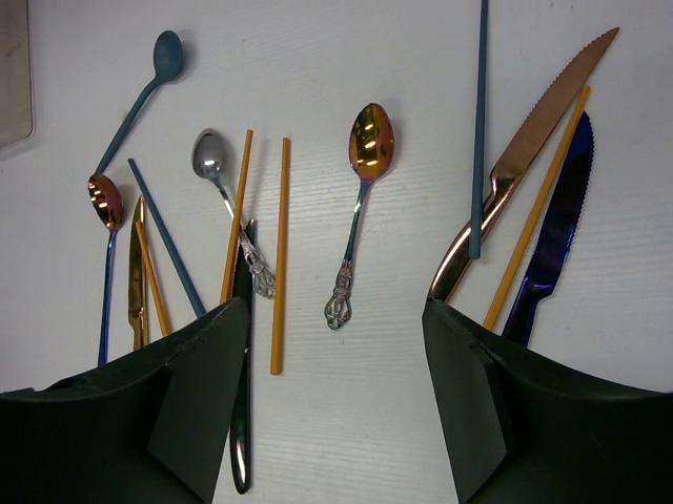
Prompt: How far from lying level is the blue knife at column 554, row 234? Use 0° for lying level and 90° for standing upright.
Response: 0°

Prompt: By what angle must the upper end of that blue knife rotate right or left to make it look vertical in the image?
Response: turn it left by 19°

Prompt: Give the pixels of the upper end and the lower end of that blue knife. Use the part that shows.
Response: column 595, row 114 and column 516, row 343

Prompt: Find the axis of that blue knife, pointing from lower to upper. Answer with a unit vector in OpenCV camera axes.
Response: [0.31, -0.95, -0.04]

